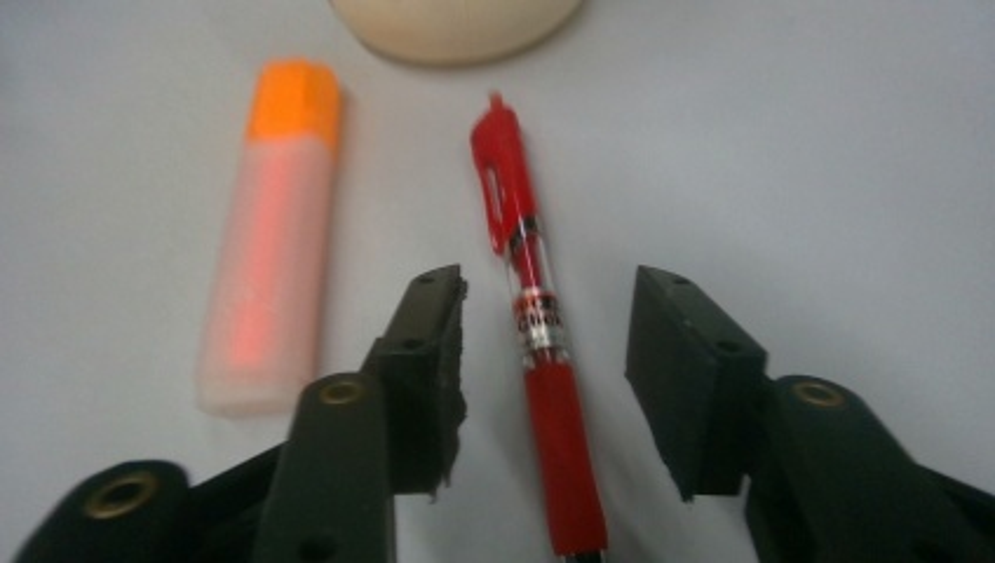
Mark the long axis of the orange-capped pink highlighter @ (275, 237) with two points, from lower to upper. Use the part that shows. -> (248, 413) and (304, 59)
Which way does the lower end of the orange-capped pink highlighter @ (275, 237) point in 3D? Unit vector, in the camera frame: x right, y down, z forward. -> x=0.07, y=0.88, z=-0.46
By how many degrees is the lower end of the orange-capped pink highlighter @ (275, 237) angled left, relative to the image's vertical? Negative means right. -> 9
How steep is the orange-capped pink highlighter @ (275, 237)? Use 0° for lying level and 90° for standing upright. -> 2°
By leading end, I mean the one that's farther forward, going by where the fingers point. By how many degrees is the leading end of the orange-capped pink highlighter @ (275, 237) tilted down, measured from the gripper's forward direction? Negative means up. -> -44
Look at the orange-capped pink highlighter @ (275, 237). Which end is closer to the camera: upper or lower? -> lower
